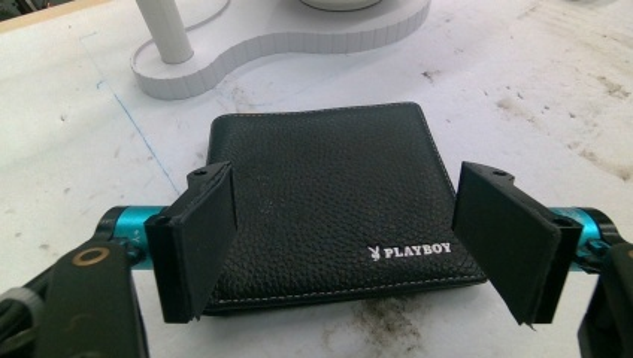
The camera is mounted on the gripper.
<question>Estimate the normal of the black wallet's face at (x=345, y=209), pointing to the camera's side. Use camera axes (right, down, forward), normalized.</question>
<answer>(-0.01, -0.55, -0.83)</answer>
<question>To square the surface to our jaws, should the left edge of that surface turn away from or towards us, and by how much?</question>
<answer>turn it towards us by 1°</answer>
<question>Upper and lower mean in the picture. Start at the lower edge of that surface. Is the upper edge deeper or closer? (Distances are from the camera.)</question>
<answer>deeper</answer>
